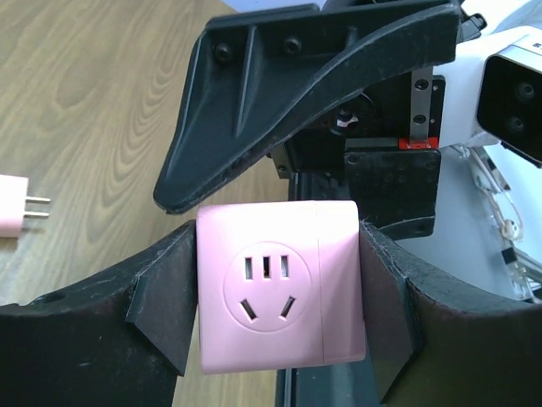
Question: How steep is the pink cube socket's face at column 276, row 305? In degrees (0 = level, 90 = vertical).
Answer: 40°.

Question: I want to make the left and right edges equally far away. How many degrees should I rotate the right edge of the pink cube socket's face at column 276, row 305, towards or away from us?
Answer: Turn it towards us by 2°.

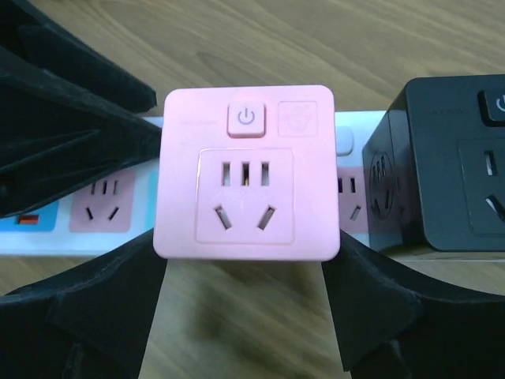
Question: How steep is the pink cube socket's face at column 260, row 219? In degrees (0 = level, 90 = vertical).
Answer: 1°.

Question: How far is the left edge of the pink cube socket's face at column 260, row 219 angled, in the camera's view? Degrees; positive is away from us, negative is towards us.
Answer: 5

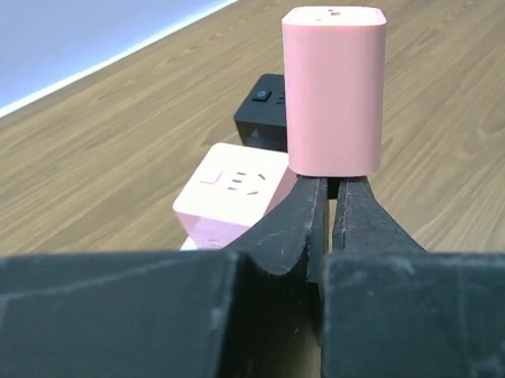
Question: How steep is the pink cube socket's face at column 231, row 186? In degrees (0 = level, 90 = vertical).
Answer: 2°.

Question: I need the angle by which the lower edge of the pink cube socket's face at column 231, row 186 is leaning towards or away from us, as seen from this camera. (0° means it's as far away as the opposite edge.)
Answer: Towards by 40°.

